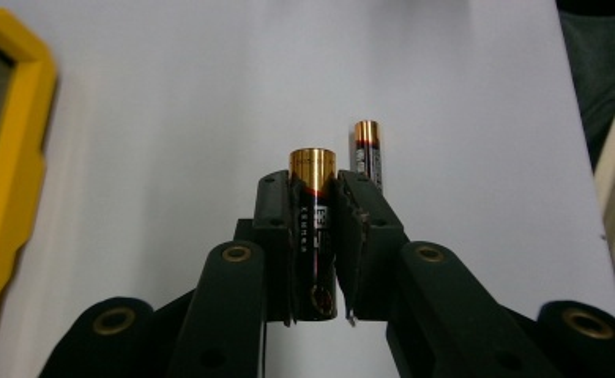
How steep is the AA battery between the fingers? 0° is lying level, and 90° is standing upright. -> 2 degrees
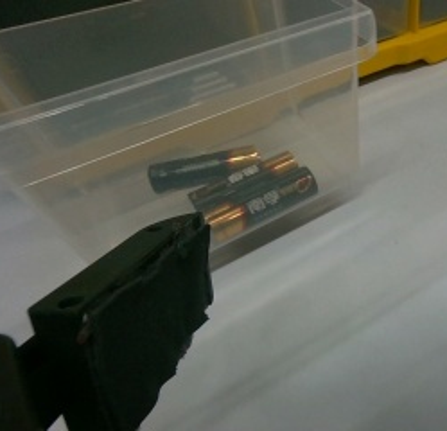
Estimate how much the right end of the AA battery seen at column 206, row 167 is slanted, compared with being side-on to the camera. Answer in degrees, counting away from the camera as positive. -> 13
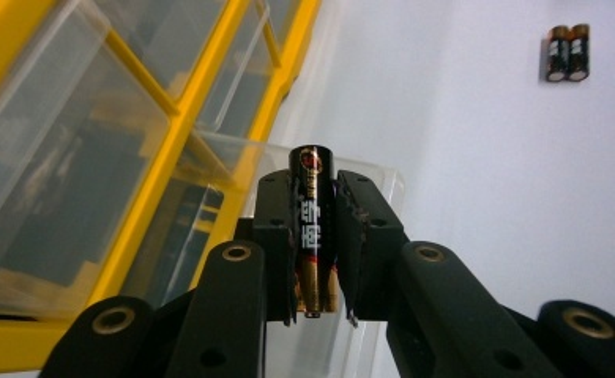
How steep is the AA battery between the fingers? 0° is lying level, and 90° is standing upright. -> 2 degrees
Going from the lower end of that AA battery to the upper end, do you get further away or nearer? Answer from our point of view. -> Further away
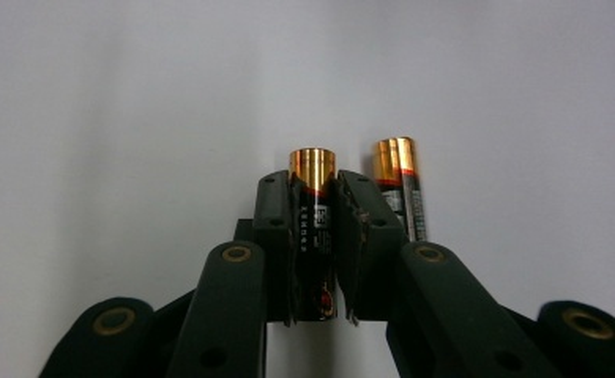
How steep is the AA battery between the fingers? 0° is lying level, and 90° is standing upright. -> 7 degrees
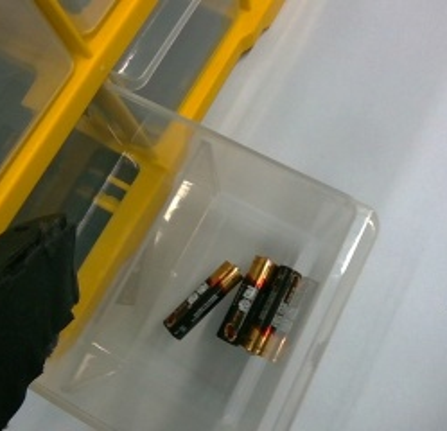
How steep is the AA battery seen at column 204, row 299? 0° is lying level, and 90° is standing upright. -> 5 degrees
